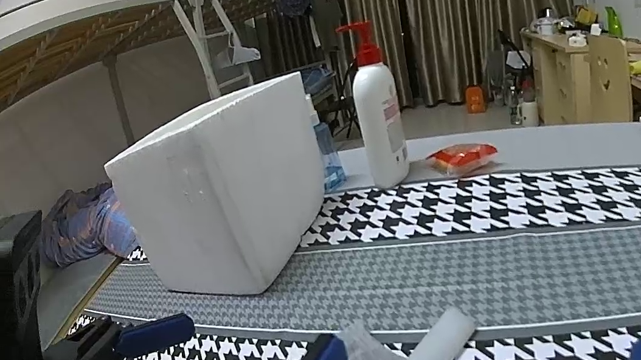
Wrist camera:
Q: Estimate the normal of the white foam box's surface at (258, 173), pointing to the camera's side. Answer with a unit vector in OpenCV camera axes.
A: x=0.86, y=-0.08, z=-0.49
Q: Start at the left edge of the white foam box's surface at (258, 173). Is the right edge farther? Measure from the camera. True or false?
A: true
